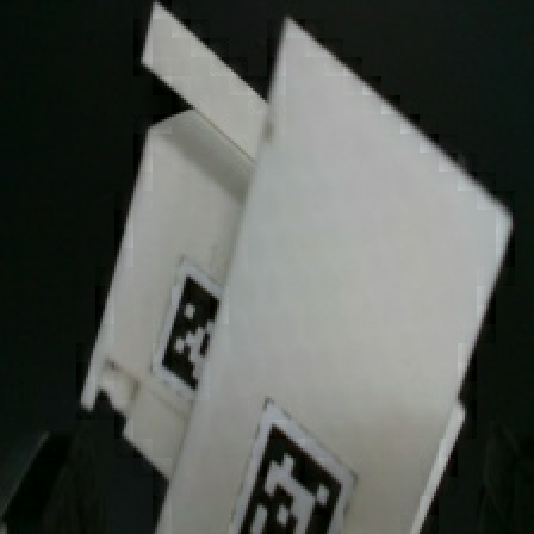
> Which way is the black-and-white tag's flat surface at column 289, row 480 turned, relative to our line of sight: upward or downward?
down
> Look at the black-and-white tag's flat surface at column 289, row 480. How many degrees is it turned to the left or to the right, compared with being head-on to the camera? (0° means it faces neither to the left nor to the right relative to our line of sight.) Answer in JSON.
{"direction": "right", "degrees": 6}
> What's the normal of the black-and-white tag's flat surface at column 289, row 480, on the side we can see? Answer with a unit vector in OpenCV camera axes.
(0.03, 0.22, -0.97)
